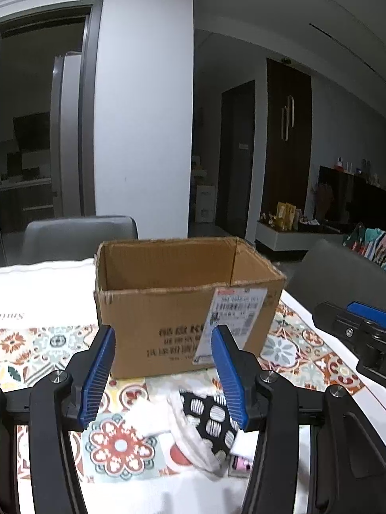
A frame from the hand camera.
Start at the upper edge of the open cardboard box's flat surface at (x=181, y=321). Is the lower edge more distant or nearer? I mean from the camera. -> more distant
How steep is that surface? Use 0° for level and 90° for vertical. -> 88 degrees
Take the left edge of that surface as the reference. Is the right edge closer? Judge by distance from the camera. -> no
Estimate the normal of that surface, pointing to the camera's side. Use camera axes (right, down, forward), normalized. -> x=0.28, y=0.42, z=-0.86
